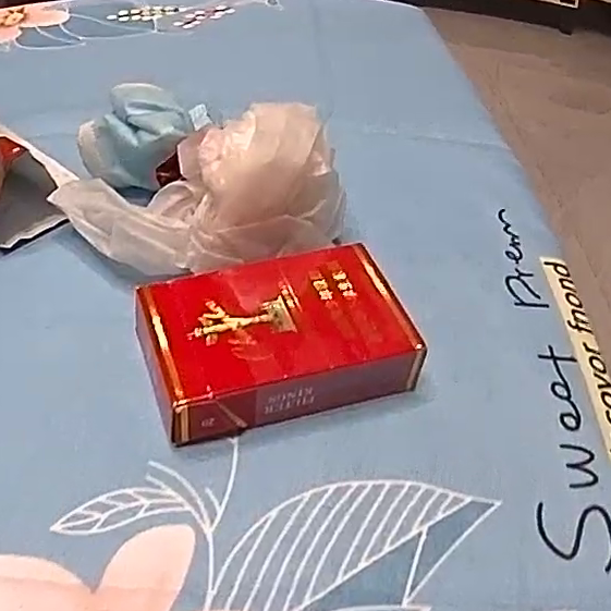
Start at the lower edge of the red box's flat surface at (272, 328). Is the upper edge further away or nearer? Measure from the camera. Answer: further away
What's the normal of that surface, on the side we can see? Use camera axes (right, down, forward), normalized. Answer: x=0.08, y=-0.71, z=-0.70
